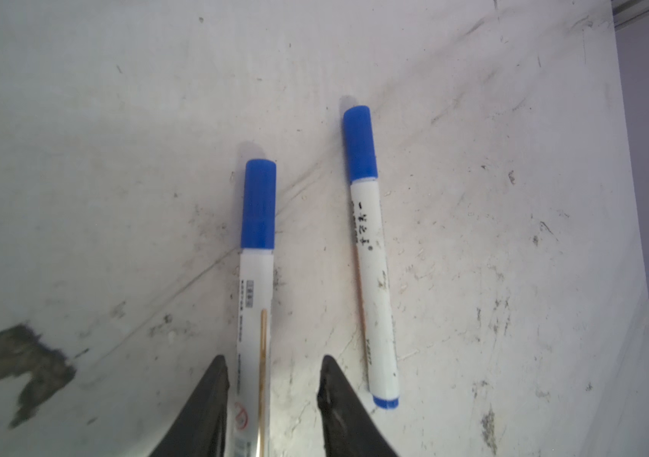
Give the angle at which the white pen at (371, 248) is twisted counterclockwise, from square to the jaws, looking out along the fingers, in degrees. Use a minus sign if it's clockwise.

6

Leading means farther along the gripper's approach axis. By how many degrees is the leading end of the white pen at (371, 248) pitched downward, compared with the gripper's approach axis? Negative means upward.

-61

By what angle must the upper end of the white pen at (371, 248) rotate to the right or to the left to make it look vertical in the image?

turn it 6° right

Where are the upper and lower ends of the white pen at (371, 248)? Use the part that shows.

(356, 106) and (387, 409)

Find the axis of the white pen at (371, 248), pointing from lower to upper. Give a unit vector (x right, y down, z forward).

(-0.10, -1.00, 0.02)

